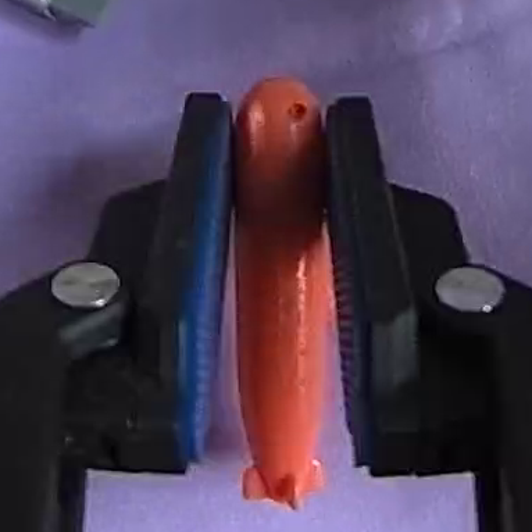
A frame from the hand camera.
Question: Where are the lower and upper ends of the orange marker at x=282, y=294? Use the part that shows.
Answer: x=284, y=507 and x=282, y=78

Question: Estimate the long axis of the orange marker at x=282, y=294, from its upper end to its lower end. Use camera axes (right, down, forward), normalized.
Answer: [0.01, 0.94, 0.34]

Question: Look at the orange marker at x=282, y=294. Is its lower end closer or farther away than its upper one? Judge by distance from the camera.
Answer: farther away

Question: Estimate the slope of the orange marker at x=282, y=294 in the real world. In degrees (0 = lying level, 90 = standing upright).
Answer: 20 degrees

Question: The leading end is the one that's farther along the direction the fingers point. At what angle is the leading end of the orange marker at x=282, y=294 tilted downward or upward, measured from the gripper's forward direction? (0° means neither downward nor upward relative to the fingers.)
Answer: up by 71 degrees

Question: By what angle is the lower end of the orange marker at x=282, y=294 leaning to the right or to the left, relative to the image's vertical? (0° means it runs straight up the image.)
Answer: 0 degrees

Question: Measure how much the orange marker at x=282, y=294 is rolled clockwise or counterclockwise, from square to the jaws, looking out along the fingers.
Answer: 0 degrees

